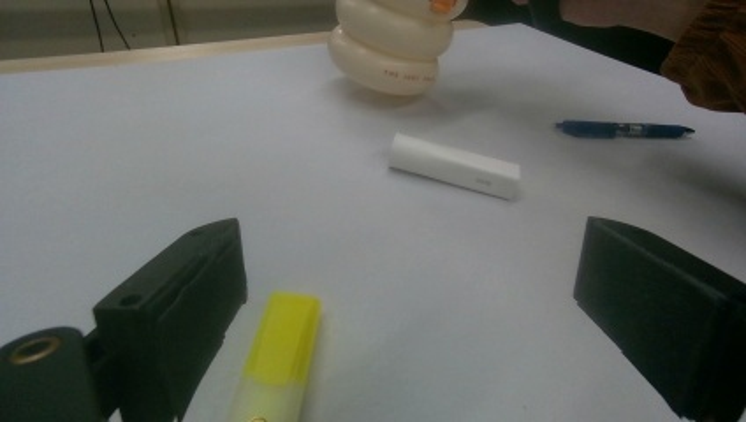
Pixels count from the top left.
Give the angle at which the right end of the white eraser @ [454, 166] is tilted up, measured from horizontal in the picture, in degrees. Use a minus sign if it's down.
-15

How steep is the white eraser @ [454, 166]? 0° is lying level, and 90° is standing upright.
2°

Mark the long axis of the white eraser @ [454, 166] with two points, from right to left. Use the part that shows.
[519, 184] and [392, 148]

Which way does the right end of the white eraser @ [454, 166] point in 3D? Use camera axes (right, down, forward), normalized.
x=0.95, y=0.28, z=-0.11

